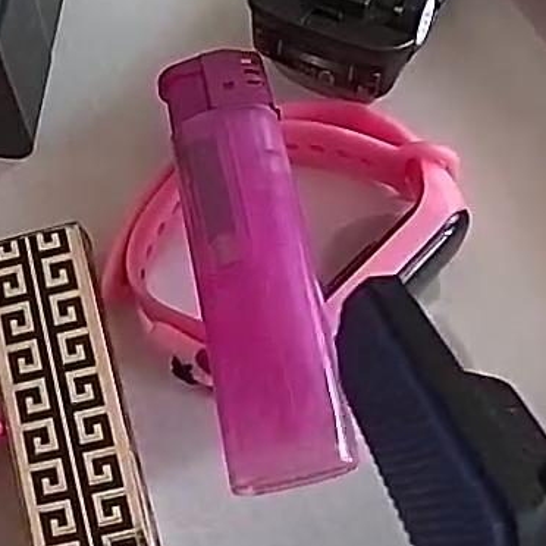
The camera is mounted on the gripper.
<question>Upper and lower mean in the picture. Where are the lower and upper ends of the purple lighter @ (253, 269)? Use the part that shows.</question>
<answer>(292, 487) and (208, 52)</answer>
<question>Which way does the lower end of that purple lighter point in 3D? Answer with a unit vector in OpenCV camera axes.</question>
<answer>x=0.19, y=0.89, z=-0.41</answer>
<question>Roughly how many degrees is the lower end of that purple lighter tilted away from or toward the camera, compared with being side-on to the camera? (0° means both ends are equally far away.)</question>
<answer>26 degrees toward the camera</answer>
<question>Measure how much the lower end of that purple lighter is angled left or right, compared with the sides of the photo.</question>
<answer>11 degrees right</answer>
